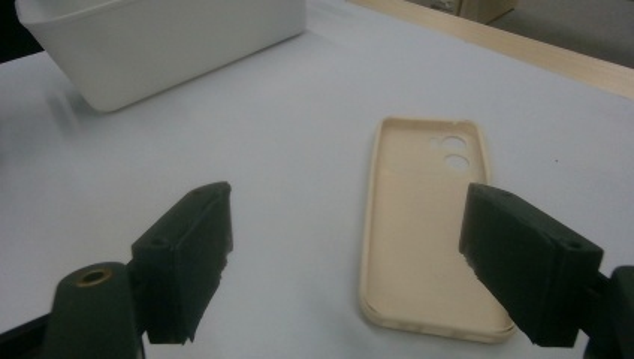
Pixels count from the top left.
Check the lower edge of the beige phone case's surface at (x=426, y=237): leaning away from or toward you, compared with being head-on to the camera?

toward

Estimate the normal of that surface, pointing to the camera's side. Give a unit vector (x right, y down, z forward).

(-0.12, -0.68, -0.72)

